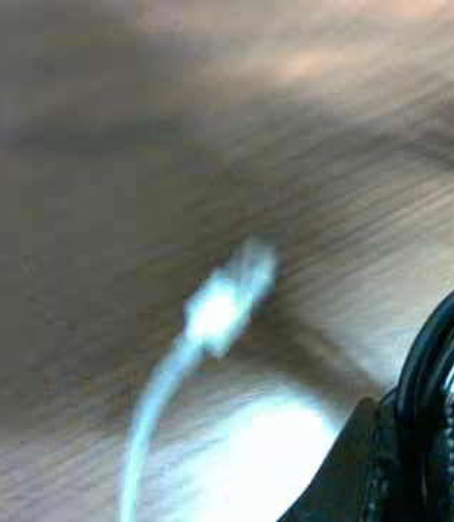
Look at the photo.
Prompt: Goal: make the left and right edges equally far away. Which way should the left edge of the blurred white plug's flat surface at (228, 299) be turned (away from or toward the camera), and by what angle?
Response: Turn it 1° toward the camera

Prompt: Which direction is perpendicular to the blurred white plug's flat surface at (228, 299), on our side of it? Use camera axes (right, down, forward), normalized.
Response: (-0.02, -0.03, -1.00)

